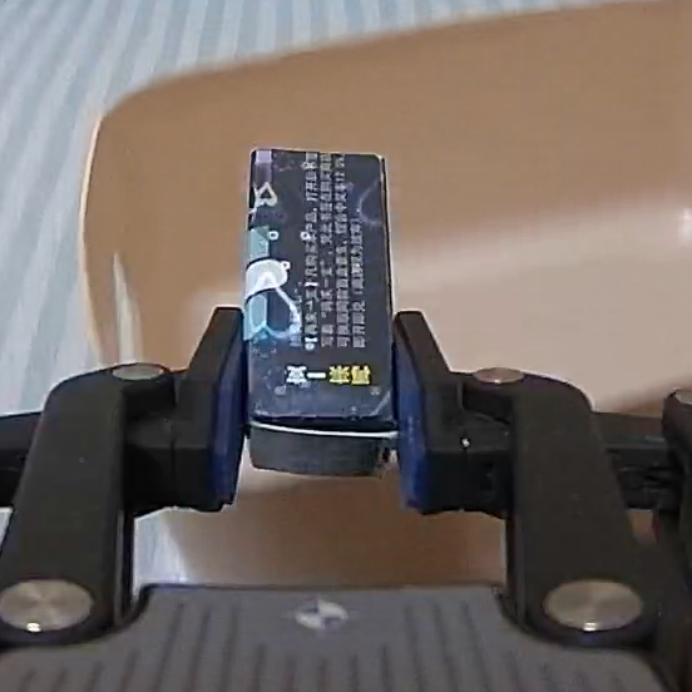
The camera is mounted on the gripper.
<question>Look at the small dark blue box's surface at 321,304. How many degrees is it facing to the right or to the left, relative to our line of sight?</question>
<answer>2° right.</answer>
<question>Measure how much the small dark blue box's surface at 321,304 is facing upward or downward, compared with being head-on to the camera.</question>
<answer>28° up.</answer>
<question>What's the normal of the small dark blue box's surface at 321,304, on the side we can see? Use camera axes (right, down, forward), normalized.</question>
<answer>(0.06, -0.44, -0.90)</answer>
